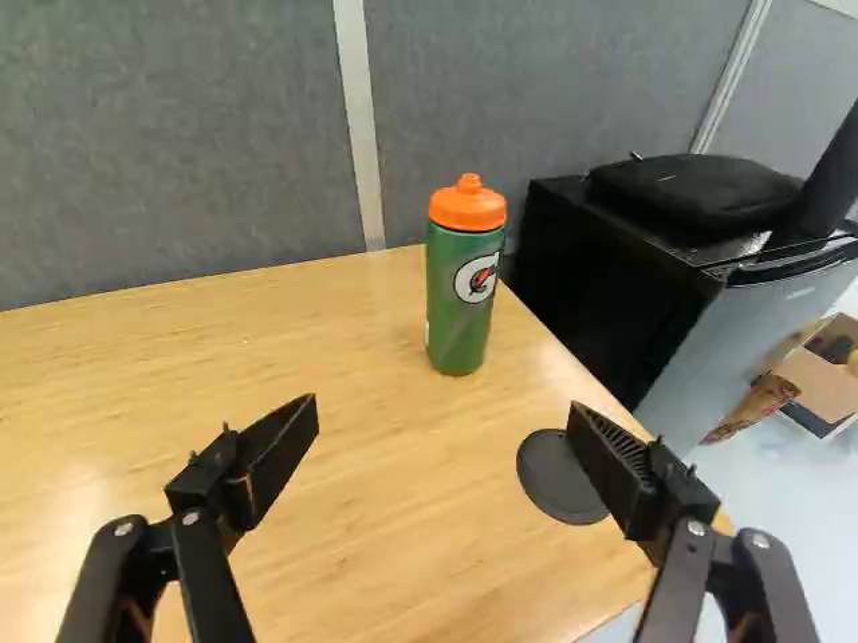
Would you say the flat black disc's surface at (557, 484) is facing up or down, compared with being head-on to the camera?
up

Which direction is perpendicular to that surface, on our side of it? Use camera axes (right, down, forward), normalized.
[0.03, -0.77, -0.64]

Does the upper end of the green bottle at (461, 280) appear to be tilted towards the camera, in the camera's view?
yes

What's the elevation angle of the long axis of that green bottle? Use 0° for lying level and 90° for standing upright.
89°

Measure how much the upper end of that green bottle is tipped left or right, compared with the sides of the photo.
6° right

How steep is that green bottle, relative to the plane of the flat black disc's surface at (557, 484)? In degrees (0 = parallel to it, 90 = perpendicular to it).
89°

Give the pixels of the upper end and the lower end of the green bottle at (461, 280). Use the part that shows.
(472, 173) and (450, 375)

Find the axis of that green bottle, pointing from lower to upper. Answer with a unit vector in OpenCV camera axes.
[0.03, -0.78, -0.63]

